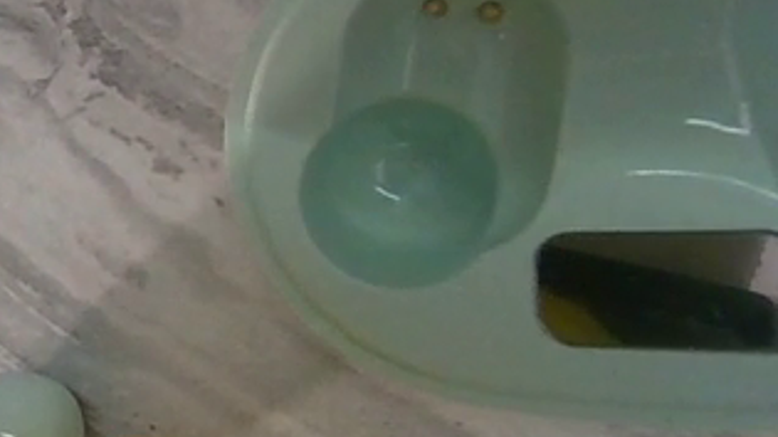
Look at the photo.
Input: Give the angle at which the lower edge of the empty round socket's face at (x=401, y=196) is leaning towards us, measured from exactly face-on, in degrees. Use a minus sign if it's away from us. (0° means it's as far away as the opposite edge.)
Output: -7
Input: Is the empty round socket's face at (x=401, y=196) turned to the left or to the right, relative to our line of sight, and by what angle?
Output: 6° left
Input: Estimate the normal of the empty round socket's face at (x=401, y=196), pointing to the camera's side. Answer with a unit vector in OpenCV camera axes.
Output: [-0.11, 0.15, -0.98]
